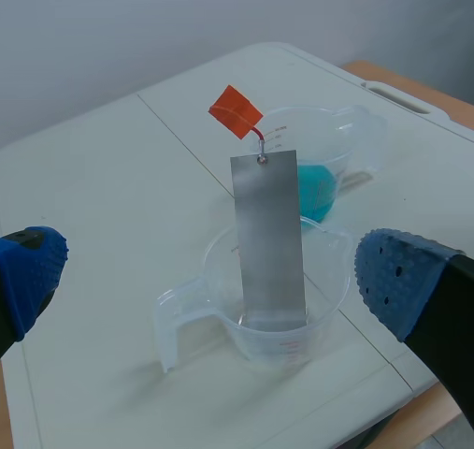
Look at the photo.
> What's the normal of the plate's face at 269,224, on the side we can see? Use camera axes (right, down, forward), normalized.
[0.06, 0.27, -0.96]
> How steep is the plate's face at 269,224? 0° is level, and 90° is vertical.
57 degrees
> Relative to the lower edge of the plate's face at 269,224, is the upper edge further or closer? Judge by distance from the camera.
Closer
